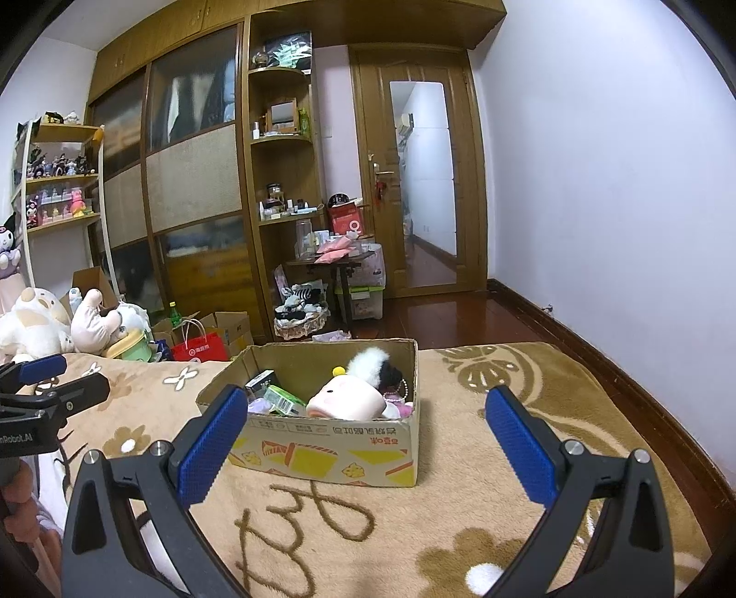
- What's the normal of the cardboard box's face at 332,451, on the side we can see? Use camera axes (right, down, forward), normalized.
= (-0.15, 0.36, -0.92)
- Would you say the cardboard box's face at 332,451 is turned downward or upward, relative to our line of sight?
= downward
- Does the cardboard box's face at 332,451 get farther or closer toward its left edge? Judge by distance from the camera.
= farther
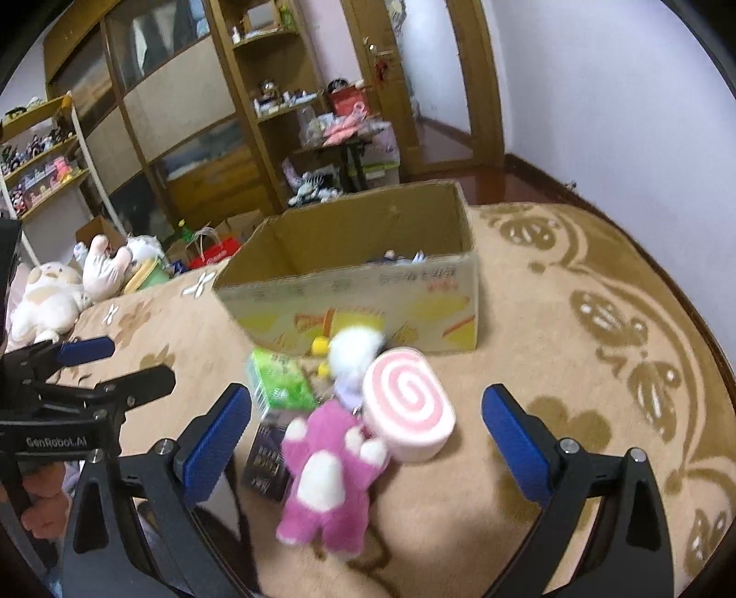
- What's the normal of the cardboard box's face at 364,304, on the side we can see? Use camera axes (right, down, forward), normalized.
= (-0.15, 0.70, -0.70)
